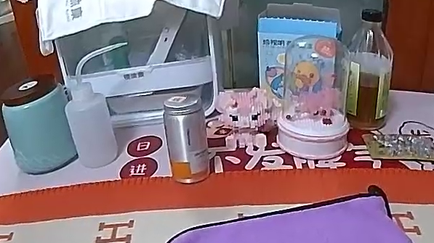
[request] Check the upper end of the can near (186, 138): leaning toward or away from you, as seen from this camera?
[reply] Toward.
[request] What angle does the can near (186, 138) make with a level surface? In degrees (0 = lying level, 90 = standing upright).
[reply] 83 degrees.
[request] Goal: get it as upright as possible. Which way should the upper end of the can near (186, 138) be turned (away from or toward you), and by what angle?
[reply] Turn it toward me by 7 degrees.
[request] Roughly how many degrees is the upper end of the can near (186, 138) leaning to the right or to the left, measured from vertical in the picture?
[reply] Left by 7 degrees.
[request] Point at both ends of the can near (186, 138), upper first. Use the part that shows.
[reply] (181, 94) and (192, 183)
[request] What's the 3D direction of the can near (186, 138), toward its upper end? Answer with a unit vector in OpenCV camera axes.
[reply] x=-0.08, y=-0.94, z=-0.34
